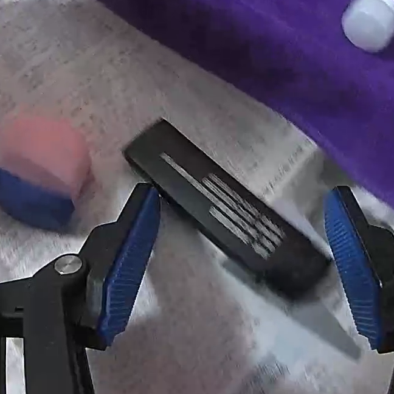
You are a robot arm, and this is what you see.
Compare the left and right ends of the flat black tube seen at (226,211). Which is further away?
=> Left
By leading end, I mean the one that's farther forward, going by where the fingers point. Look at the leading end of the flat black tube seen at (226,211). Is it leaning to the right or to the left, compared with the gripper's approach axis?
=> Left
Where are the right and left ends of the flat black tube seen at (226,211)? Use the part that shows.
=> (315,287) and (140,130)
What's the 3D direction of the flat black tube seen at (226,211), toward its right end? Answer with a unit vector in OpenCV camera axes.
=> x=0.70, y=0.67, z=-0.24
